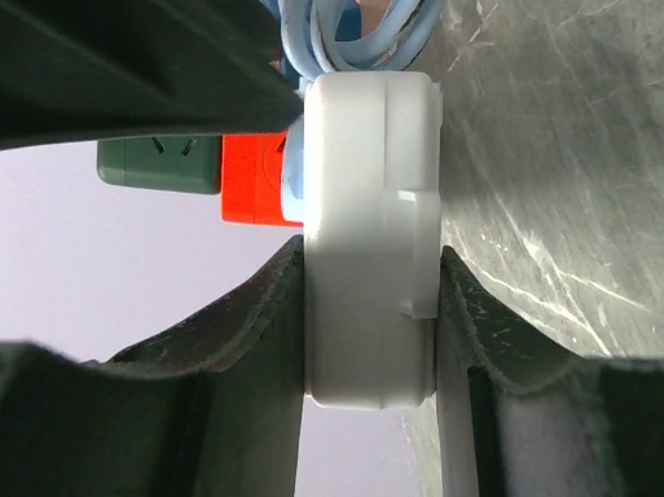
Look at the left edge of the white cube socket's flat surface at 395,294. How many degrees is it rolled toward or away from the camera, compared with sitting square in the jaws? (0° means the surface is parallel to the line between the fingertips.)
Away from the camera by 3 deg.

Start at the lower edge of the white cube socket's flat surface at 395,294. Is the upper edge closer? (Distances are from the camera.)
Yes.

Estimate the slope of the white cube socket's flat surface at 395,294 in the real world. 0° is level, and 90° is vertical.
72 deg.

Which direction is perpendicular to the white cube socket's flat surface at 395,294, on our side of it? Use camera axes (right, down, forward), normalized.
[-0.18, 0.14, -0.97]

